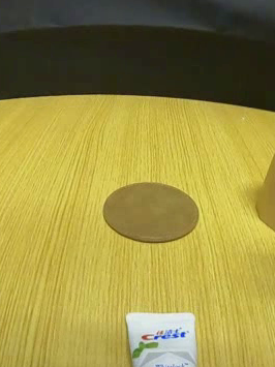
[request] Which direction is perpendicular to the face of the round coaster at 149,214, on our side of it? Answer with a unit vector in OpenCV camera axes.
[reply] [0.05, -0.82, -0.58]
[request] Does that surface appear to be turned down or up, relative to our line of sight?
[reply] Up.
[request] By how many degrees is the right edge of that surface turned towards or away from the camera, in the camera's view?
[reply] 7° away.
